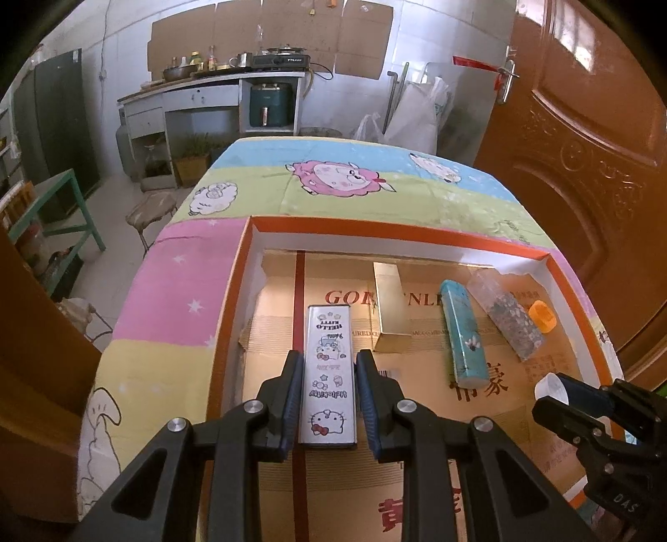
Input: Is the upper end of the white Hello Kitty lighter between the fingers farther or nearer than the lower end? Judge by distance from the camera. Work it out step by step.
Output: Ends: upper (330, 304); lower (327, 448)
Axis, lower to upper (right, down, forward): (0.00, -0.69, 0.72)
Result: farther
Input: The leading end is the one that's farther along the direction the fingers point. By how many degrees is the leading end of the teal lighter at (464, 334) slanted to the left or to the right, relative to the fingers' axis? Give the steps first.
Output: Ends: upper (449, 278); lower (474, 391)
Axis, lower to upper (right, down, forward): (0.12, -0.66, 0.74)
Fingers: (-0.02, -0.19, 0.98)
Result: 8° to the right
